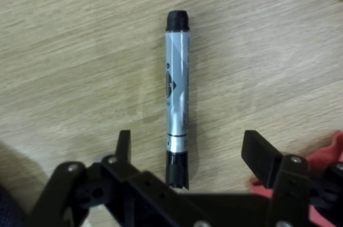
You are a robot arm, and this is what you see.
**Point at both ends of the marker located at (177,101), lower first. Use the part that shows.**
(176,188) and (177,10)

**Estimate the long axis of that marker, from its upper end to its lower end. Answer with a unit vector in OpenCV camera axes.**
(0.00, 0.96, 0.29)

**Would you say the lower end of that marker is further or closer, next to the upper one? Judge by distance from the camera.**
Further

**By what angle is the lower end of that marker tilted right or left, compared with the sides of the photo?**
0°

